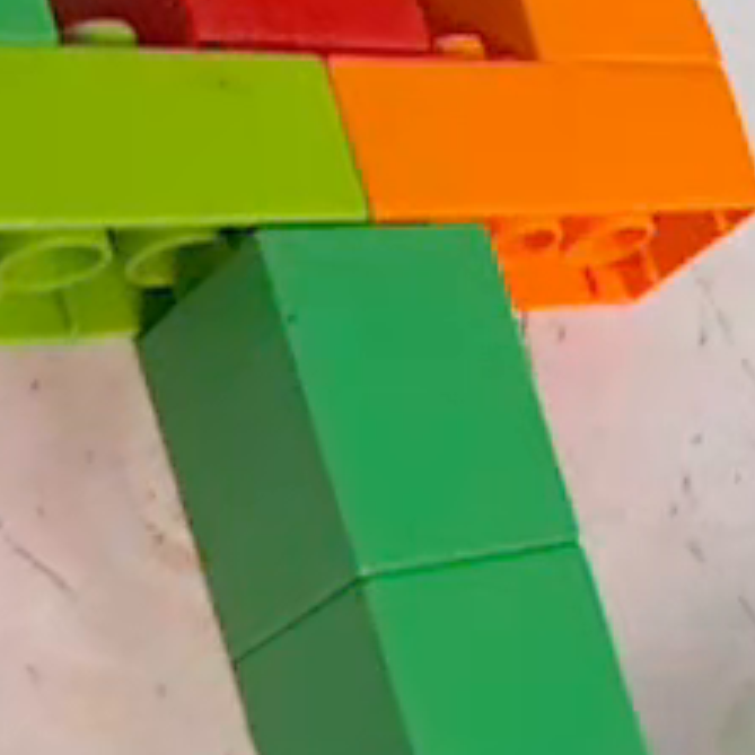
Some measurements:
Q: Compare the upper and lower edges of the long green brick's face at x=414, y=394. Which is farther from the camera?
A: The upper edge.
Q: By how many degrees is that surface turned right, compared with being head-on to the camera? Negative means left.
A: 32
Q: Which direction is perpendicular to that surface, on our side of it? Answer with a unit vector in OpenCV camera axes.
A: [0.48, -0.36, -0.80]
